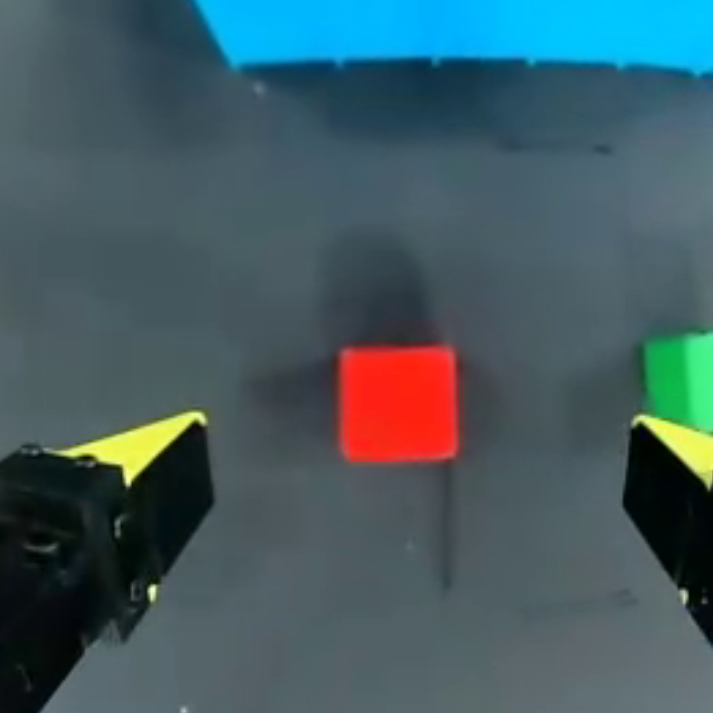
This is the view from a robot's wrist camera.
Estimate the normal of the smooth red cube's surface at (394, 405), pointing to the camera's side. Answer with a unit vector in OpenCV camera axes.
[-0.06, 0.04, -1.00]
